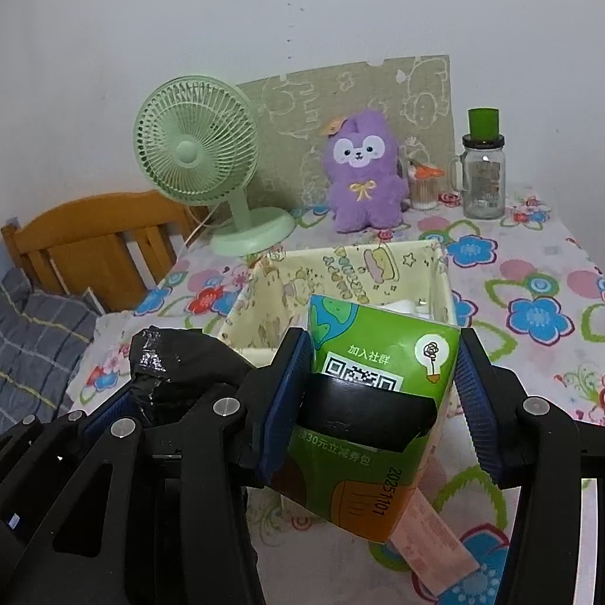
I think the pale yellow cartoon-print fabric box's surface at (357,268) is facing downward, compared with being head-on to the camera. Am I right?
yes

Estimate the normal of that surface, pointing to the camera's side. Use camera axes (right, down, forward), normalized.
(-0.24, 0.52, -0.82)

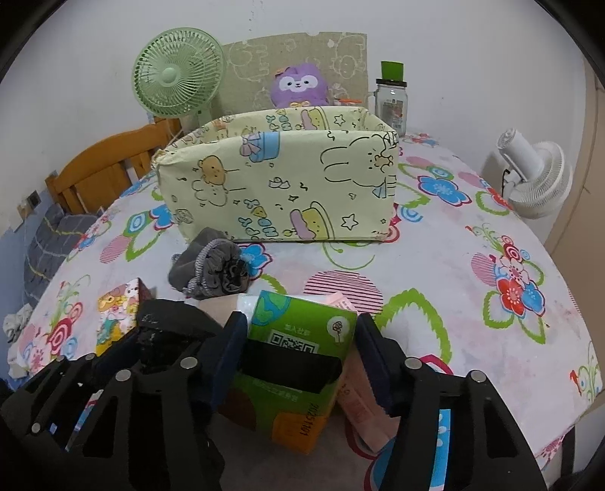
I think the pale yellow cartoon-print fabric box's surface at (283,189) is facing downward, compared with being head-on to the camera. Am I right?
yes

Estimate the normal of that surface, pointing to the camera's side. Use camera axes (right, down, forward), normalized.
(-0.05, 0.67, -0.74)

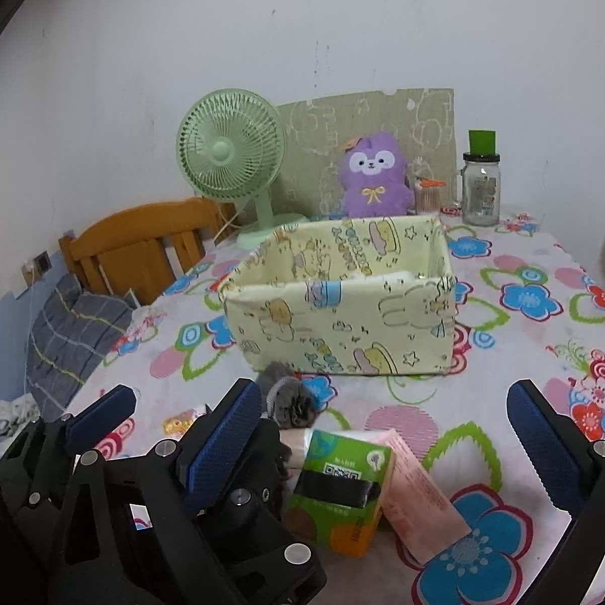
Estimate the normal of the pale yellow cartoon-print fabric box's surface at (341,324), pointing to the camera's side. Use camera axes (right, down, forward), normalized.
(-0.27, 0.56, -0.79)

